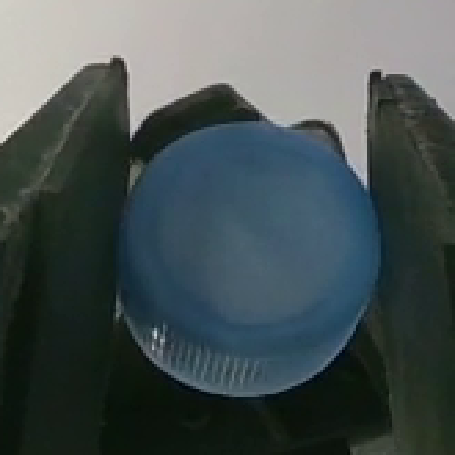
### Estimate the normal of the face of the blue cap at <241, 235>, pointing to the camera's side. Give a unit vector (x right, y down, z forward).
x=0.05, y=-0.36, z=-0.93

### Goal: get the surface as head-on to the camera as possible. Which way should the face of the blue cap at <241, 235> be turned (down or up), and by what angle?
turn it down by 21 degrees

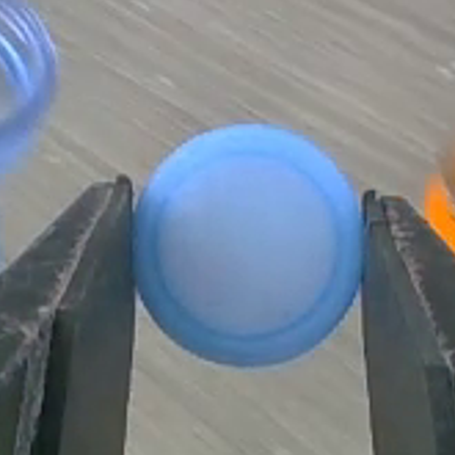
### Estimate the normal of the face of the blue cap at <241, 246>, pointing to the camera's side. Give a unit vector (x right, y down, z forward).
x=-0.01, y=-0.03, z=-1.00

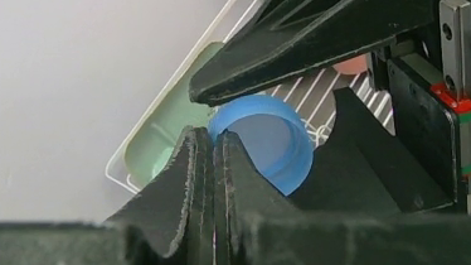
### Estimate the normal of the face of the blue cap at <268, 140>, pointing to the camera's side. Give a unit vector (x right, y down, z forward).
x=0.14, y=0.43, z=-0.89

